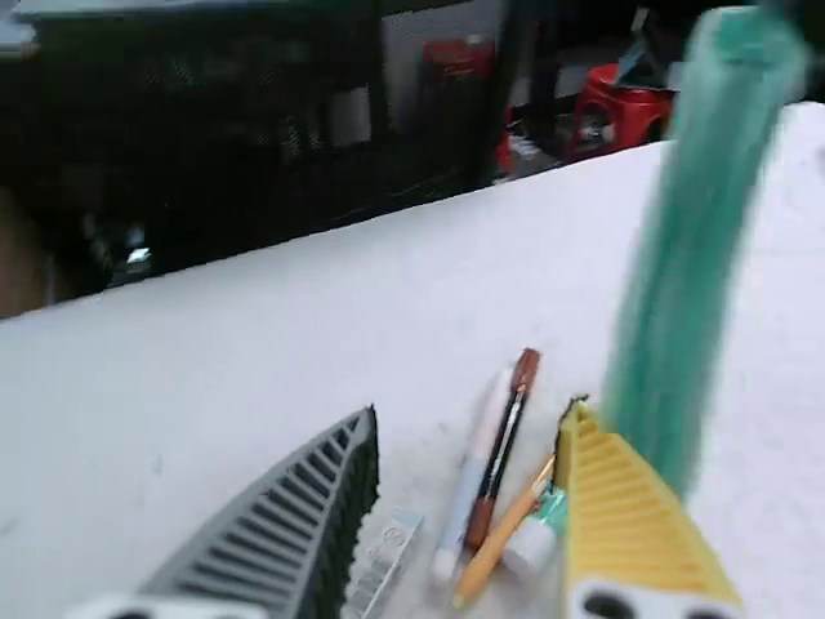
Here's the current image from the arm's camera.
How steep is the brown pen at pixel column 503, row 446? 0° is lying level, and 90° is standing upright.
4 degrees
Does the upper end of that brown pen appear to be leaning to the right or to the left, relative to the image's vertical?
To the right
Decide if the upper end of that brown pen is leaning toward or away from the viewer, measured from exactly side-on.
Away from the viewer
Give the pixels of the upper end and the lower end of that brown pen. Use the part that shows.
column 532, row 349 and column 471, row 549
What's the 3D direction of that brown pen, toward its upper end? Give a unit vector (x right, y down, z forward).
(0.35, -0.56, 0.75)
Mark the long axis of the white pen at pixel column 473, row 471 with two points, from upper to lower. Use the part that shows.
column 507, row 367 and column 436, row 585
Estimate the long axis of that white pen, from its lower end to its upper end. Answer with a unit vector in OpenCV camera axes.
(0.33, -0.54, 0.77)
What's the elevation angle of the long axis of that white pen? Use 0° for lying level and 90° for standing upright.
6 degrees
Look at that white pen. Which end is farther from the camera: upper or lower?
The upper end
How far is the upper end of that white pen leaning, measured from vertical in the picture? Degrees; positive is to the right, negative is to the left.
18
